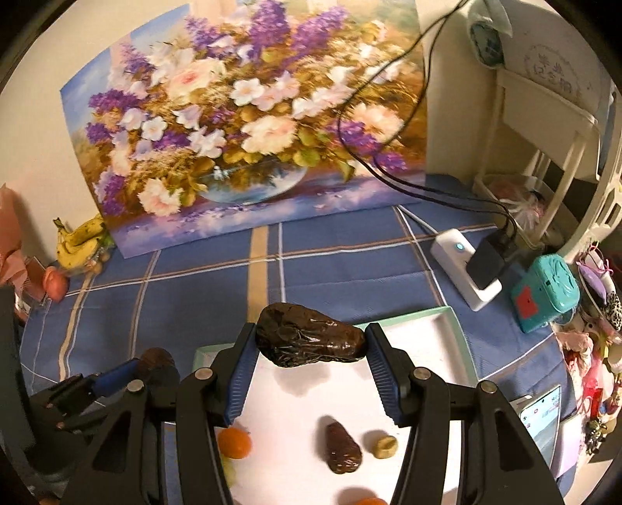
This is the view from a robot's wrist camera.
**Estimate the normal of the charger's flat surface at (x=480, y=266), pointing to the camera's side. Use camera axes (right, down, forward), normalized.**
(-0.90, 0.40, -0.15)

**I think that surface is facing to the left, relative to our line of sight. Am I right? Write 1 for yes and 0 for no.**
1

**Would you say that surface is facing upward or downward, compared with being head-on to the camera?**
Down.

